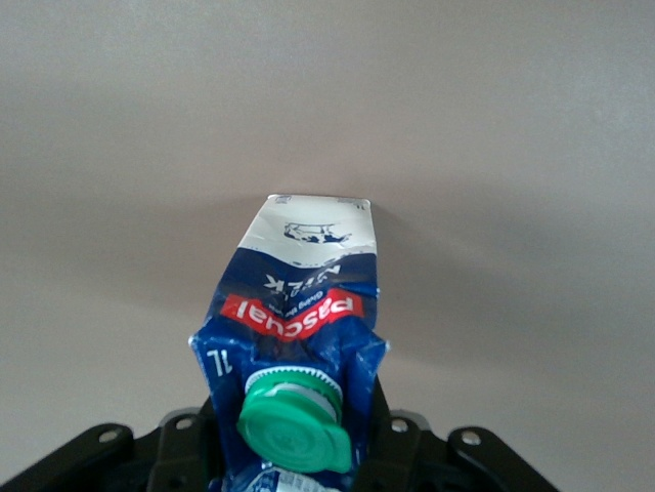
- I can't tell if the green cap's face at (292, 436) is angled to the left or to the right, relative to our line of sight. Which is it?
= to the left
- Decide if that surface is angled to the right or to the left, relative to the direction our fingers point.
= to the left
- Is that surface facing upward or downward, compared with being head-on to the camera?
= downward
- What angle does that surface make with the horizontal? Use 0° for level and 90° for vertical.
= 9 deg
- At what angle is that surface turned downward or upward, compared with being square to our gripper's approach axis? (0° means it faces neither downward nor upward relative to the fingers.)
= downward by 18 deg
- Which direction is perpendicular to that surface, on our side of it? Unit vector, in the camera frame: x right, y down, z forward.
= [-0.18, 0.41, -0.89]
